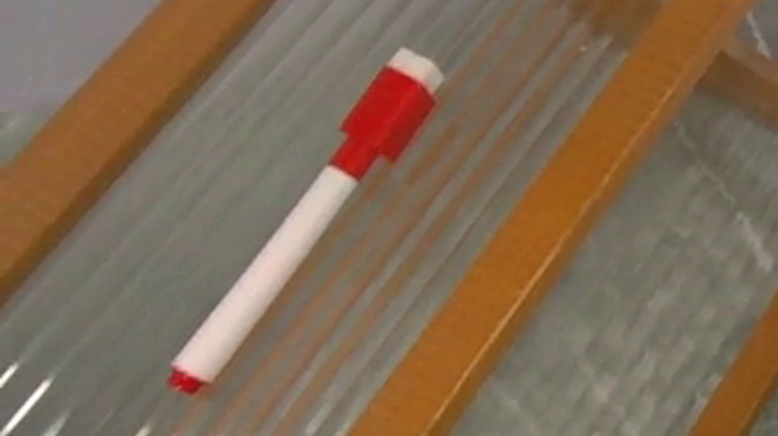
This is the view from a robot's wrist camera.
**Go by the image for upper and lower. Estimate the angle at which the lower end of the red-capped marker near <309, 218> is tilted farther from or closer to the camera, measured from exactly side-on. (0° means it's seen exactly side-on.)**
closer to the camera by 7°

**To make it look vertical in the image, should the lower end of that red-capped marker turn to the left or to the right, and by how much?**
turn it to the right by 37°

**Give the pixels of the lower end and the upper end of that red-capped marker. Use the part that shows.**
<178, 390> and <431, 60>

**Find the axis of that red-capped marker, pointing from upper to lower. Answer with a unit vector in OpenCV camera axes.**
x=-0.55, y=0.82, z=-0.15

